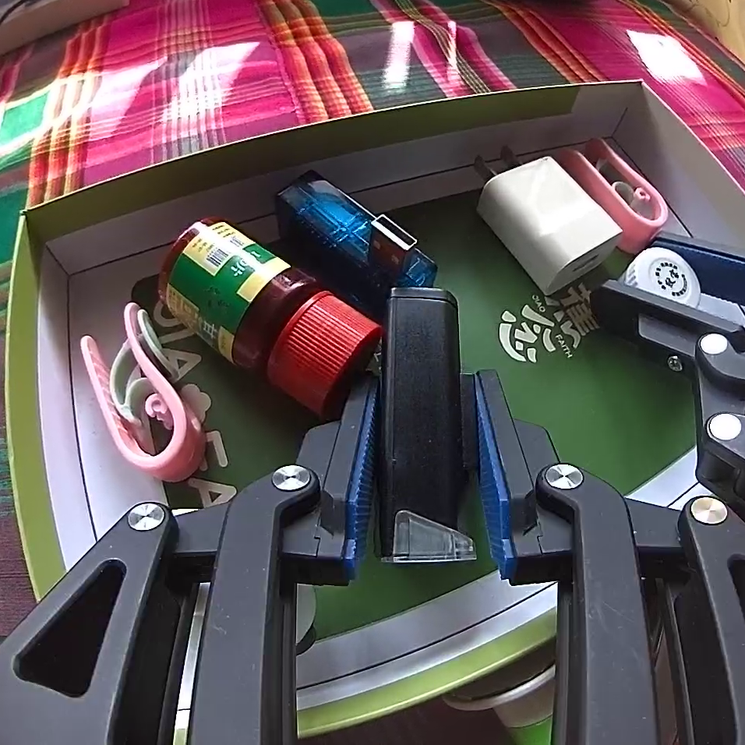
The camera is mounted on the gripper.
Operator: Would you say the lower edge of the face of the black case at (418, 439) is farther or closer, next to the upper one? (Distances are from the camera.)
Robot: closer
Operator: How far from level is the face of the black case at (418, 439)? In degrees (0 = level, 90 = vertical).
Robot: 7 degrees
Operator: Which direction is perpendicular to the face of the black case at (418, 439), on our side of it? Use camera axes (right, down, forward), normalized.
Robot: x=-0.08, y=-0.34, z=-0.94
